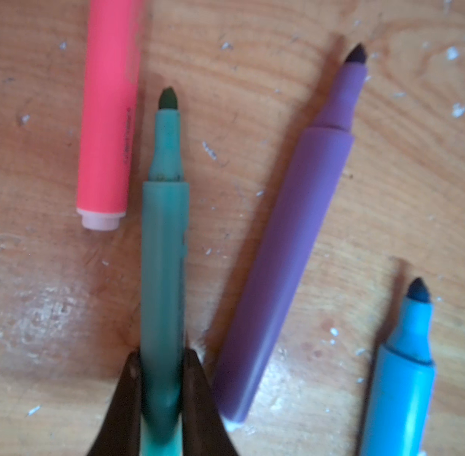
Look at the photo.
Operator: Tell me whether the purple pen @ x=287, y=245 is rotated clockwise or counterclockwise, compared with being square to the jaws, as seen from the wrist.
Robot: Clockwise
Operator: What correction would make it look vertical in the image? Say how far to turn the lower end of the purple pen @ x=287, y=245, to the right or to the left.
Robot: Turn it to the right by 21°
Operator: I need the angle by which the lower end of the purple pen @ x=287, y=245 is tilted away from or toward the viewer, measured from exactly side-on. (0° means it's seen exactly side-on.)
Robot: Away from the viewer by 7°
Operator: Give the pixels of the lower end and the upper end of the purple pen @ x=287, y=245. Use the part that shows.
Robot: x=220, y=424 and x=363, y=43
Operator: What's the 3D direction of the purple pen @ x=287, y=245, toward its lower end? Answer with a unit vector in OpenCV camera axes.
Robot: (-0.33, 0.94, 0.09)
